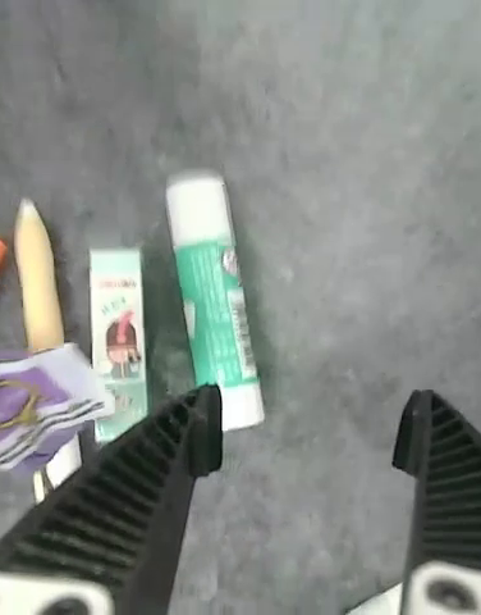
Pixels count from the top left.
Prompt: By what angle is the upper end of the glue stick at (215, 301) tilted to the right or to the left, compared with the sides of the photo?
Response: Left by 12°

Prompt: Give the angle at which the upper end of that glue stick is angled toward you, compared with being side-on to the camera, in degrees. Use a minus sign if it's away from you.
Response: -9

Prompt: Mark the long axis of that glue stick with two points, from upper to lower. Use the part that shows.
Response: (186, 172) and (243, 427)

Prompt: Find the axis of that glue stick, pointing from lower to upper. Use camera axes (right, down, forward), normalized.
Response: [-0.22, -0.97, 0.14]

